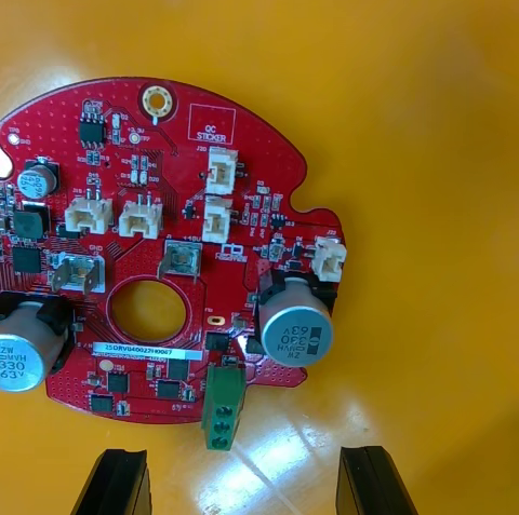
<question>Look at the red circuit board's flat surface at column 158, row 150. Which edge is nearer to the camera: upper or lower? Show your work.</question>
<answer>Normal (right, down, forward): [0.06, 0.40, -0.92]
Result: the upper edge</answer>
